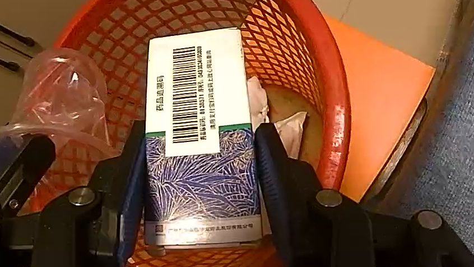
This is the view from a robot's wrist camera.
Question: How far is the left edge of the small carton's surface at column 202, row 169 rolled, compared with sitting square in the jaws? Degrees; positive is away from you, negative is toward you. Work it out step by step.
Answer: Normal (right, down, forward): (-0.02, -0.25, -0.97)
Line between the fingertips: (0.99, -0.01, 0.11)
Result: 7

